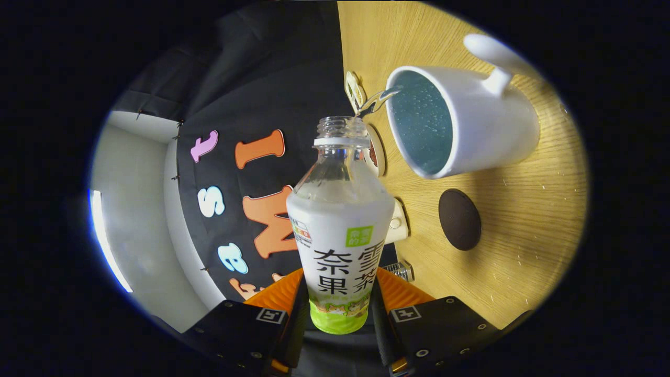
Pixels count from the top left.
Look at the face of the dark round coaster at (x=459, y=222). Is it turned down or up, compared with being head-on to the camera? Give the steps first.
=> Normal (right, down, forward): x=-0.97, y=0.25, z=-0.04
Result: Down.
